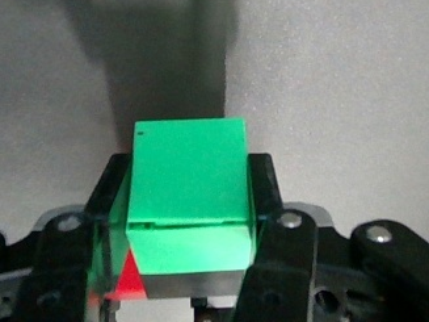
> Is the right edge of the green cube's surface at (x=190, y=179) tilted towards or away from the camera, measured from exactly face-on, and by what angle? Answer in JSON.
{"direction": "towards", "degrees": 4}
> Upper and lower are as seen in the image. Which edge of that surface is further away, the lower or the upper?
Upper.
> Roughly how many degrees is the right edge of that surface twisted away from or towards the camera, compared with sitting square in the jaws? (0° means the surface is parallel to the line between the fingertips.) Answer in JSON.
{"direction": "none", "degrees": 0}
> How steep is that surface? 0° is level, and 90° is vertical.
90°.
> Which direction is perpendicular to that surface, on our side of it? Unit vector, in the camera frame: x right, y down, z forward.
x=-0.03, y=-0.54, z=-0.84
